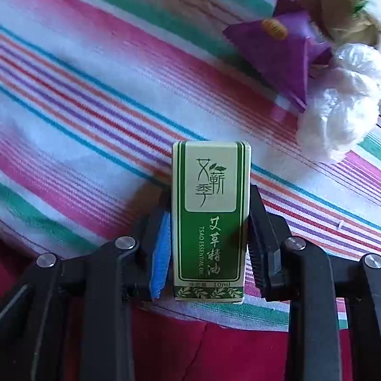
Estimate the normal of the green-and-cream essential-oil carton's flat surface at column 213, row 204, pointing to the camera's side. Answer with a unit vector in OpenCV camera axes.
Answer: x=-0.08, y=0.13, z=-0.99
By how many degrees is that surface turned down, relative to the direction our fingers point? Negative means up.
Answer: -22
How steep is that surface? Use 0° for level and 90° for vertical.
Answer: 12 deg
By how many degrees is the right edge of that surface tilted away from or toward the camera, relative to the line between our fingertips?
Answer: 1 deg toward the camera
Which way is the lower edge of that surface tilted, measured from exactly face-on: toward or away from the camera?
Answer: away from the camera
